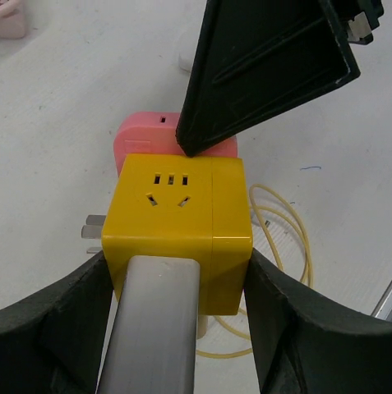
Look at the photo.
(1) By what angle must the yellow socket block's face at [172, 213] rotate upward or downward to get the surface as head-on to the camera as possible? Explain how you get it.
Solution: Normal (right, down, forward): [0.02, -0.72, -0.69]
Result: turn it 43° down
